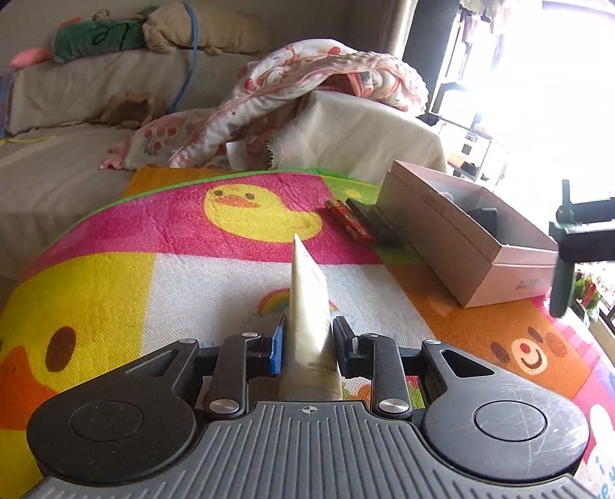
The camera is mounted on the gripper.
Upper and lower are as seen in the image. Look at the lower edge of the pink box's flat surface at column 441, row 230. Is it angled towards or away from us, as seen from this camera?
Towards

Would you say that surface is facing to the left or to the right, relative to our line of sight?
Left

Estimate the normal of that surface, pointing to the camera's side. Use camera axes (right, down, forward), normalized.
x=-0.94, y=-0.07, z=-0.35

